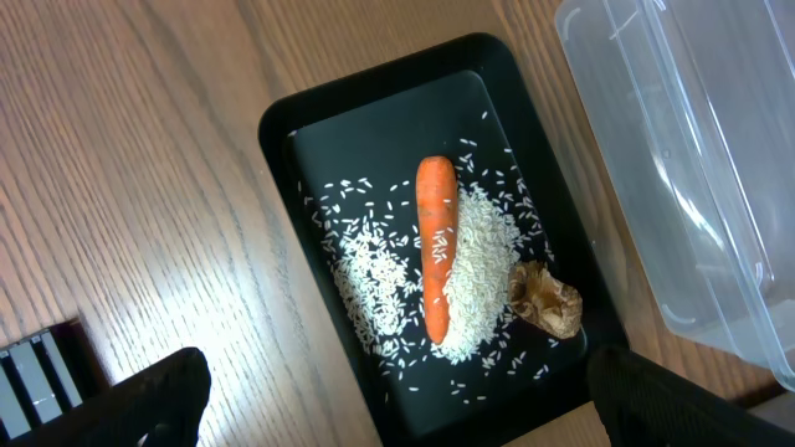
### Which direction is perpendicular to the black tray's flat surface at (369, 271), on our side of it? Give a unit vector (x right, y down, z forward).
[0.11, -0.05, -0.99]

